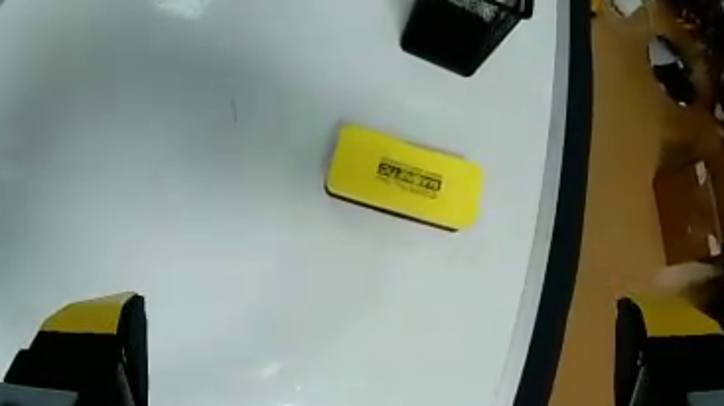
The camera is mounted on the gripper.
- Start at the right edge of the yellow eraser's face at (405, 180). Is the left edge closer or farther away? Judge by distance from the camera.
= closer
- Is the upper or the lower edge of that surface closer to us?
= lower
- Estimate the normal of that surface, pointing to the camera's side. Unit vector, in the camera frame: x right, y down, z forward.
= x=0.17, y=-0.18, z=-0.97
